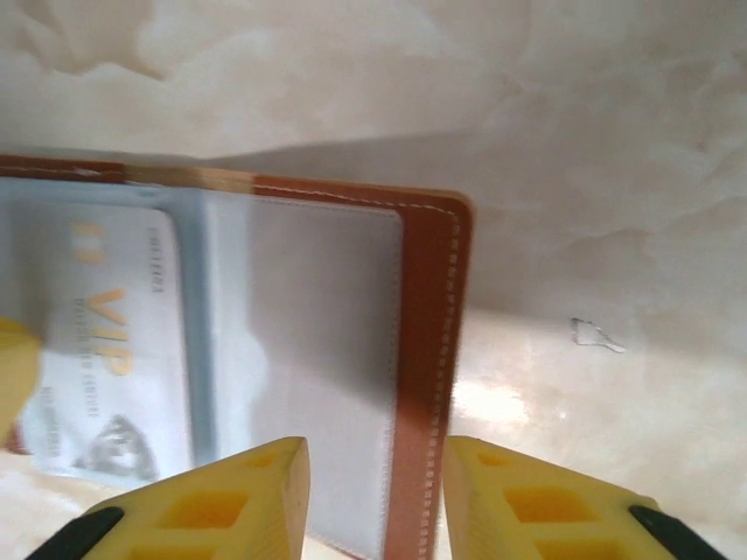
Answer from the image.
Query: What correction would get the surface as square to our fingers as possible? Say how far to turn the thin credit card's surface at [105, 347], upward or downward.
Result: turn it 11° down
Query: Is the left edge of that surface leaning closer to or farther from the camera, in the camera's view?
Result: farther
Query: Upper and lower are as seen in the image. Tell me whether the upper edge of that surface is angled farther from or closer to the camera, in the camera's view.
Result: closer
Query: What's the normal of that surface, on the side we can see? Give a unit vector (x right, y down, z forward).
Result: x=-0.22, y=0.25, z=-0.94
